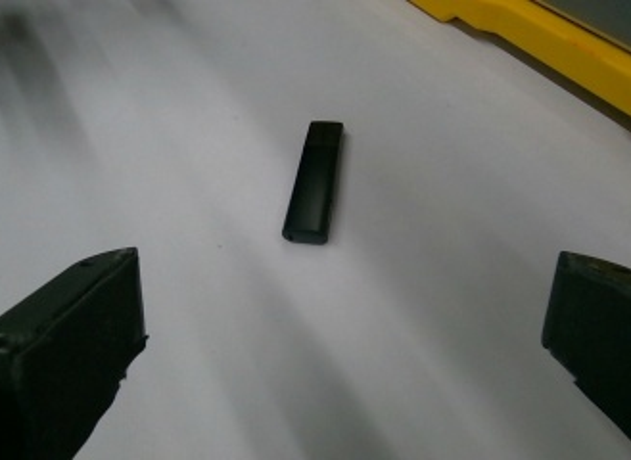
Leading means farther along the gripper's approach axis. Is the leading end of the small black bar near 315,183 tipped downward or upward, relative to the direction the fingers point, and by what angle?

42 degrees upward.

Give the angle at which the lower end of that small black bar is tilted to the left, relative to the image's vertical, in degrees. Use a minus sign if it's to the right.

10

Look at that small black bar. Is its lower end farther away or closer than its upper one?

Closer.

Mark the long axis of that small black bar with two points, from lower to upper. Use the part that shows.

304,244 and 326,120

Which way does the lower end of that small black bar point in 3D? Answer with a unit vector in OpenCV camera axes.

x=-0.15, y=0.85, z=-0.50

